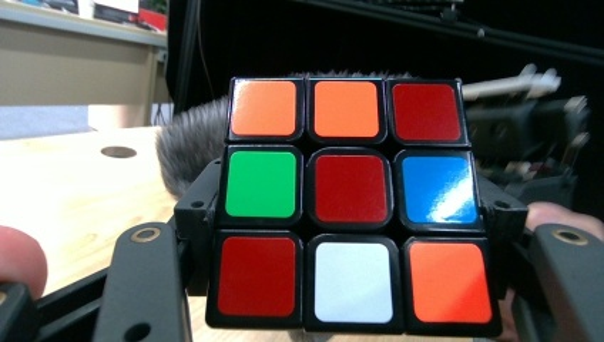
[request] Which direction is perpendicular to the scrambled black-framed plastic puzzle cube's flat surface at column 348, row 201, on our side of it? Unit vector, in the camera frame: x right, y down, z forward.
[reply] [-0.06, -0.28, -0.96]
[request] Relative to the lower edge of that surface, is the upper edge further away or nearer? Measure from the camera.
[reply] further away
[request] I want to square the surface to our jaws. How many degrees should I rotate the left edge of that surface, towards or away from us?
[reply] turn it towards us by 4°
